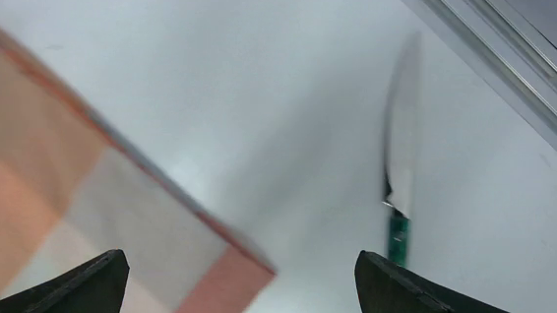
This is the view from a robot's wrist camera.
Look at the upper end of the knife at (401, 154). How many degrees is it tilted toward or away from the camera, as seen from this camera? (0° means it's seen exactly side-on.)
away from the camera by 4 degrees
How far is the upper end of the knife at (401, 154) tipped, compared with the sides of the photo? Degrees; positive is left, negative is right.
-3
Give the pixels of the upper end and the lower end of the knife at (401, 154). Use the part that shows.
(407, 35) and (395, 265)
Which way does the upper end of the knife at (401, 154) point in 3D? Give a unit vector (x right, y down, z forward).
[0.03, -1.00, 0.06]
